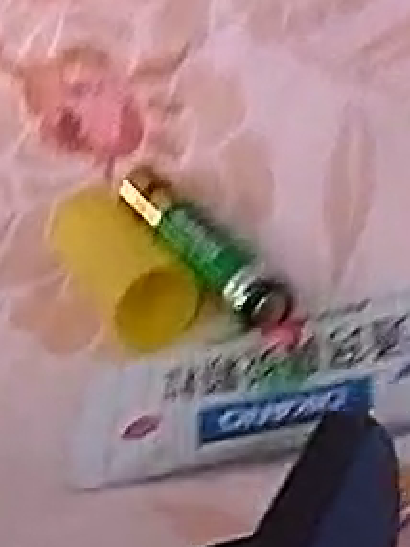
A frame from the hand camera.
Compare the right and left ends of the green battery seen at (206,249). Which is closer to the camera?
Right
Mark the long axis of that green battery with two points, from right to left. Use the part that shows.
(287,323) and (126,173)
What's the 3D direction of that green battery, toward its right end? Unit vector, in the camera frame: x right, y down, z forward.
x=0.55, y=0.50, z=-0.67
